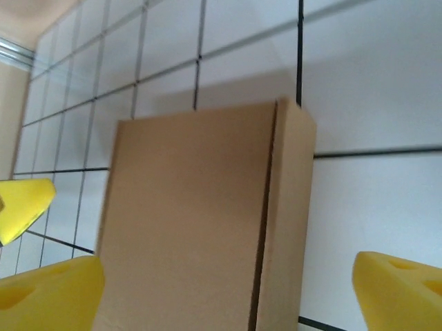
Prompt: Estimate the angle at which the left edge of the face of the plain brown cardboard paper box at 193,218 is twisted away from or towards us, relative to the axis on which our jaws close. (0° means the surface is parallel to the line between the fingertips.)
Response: Away by 37°

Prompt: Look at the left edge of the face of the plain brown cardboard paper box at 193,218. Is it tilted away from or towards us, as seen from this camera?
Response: Away

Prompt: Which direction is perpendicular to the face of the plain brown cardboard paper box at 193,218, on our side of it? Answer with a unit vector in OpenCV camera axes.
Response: x=-0.61, y=-0.17, z=-0.77

